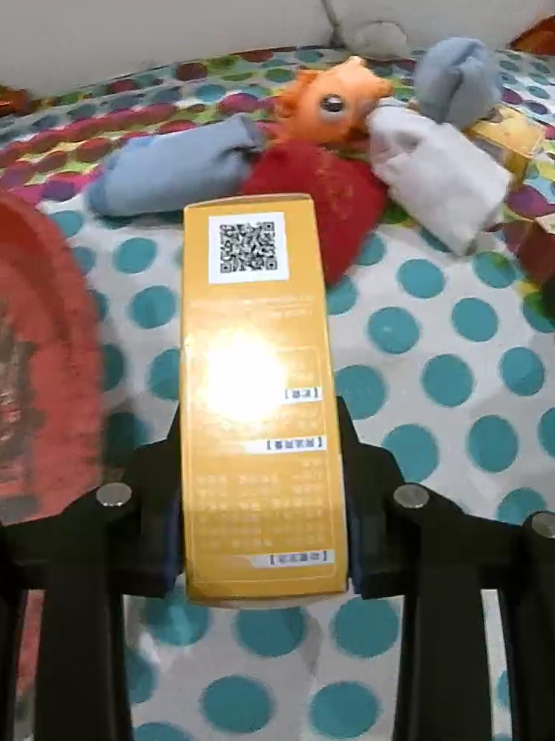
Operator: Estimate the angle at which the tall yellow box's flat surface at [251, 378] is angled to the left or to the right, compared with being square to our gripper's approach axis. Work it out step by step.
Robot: Normal (right, down, forward): (0.03, -0.23, -0.97)
Fingers: (-0.05, -0.44, 0.90)
Result: 2 degrees to the left
